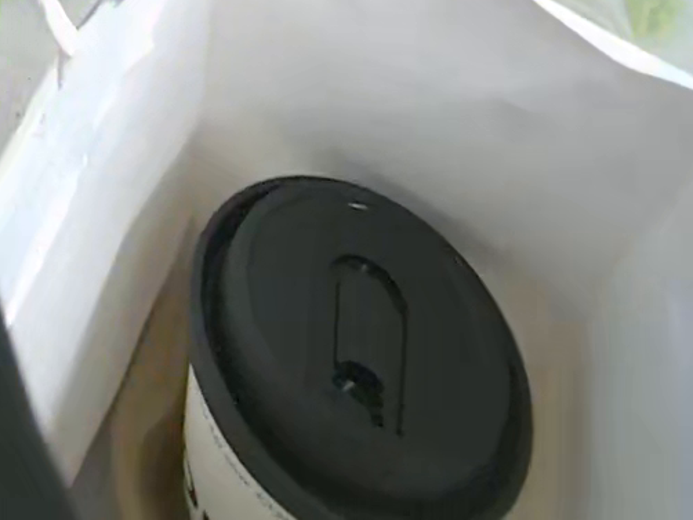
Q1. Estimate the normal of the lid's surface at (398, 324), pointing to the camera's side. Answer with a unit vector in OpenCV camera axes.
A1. (0.23, -0.42, -0.88)

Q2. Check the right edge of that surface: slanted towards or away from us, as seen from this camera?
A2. Away from us.

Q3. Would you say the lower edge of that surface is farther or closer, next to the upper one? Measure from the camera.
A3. Closer.

